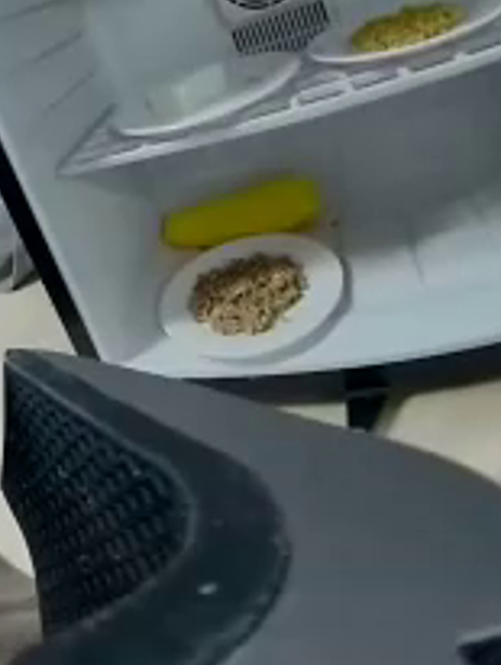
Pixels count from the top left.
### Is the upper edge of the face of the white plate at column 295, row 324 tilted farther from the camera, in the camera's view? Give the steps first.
Normal (right, down, forward): x=-0.20, y=-0.67, z=-0.72
Result: Yes

